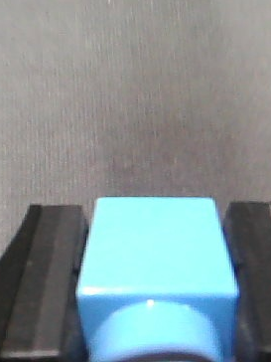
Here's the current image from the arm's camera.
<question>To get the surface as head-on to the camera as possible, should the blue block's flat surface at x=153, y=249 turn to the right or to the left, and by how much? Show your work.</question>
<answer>Normal (right, down, forward): x=0.02, y=-0.81, z=-0.59
Result: Turn it to the left by 3°.</answer>
